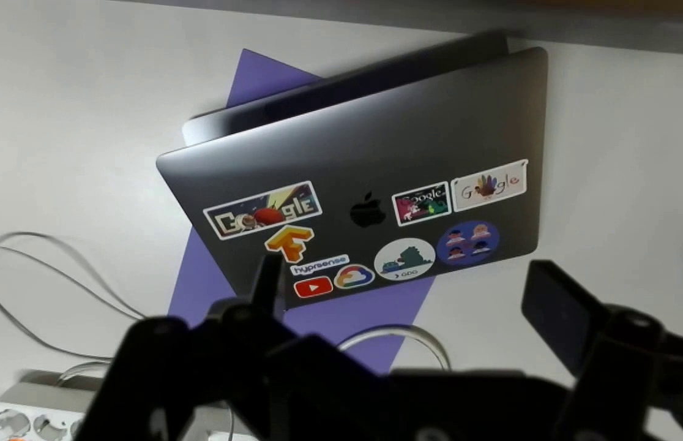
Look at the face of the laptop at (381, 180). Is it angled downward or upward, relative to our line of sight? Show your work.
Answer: Normal (right, down, forward): [0.10, 0.62, -0.78]
Result: down
